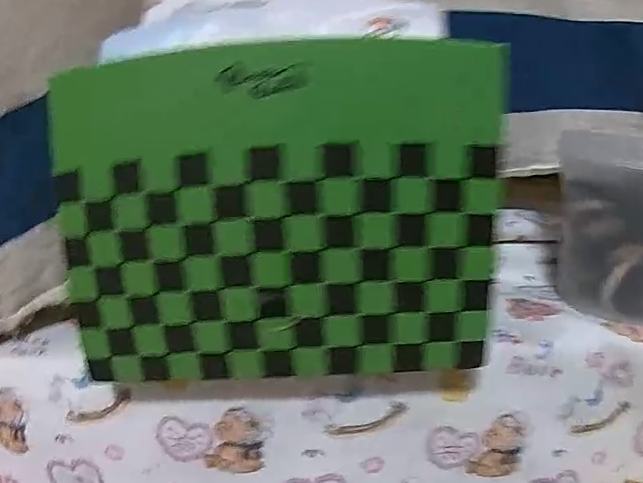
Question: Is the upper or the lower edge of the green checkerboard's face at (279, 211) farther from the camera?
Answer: lower

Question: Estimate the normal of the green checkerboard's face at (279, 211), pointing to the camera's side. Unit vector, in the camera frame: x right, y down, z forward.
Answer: x=0.00, y=0.22, z=-0.97

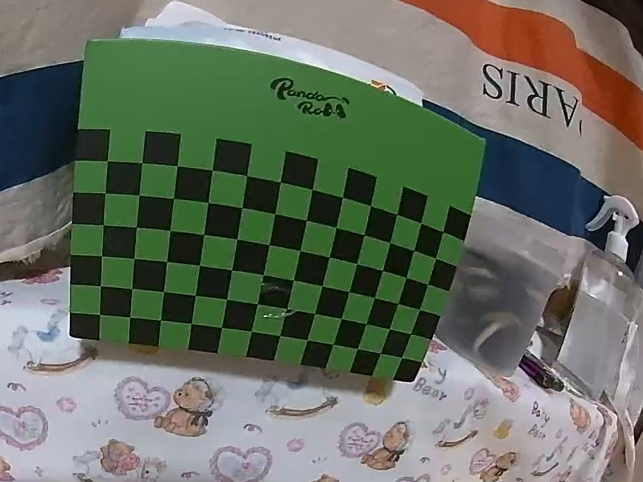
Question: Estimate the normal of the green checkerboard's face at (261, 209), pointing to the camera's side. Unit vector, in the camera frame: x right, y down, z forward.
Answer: x=0.31, y=0.21, z=-0.93

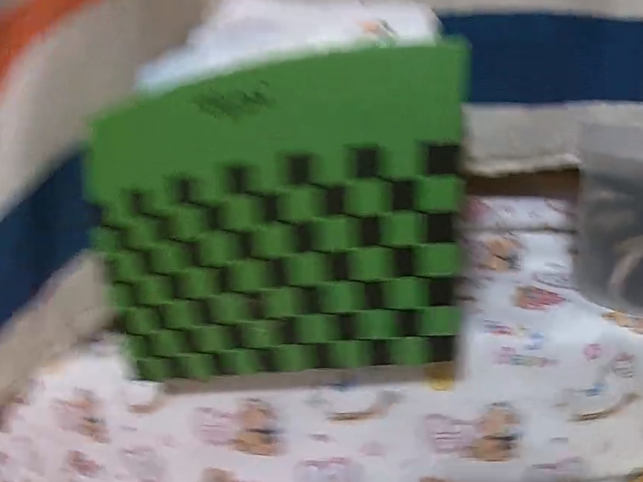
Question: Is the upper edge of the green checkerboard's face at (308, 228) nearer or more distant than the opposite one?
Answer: nearer

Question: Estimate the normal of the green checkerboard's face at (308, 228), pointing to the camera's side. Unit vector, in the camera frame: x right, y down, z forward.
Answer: x=-0.24, y=0.27, z=-0.93

